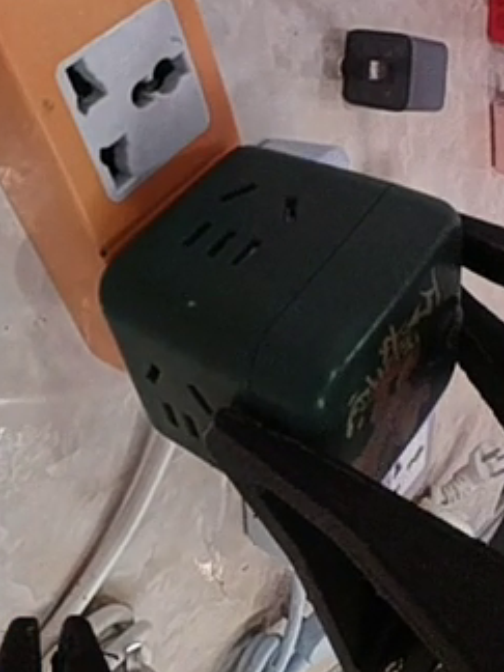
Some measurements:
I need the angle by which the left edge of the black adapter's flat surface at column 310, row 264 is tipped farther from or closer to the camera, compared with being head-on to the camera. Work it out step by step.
Normal (right, down, forward): [-0.15, -0.61, -0.78]
Result: Farther from the camera by 8°.
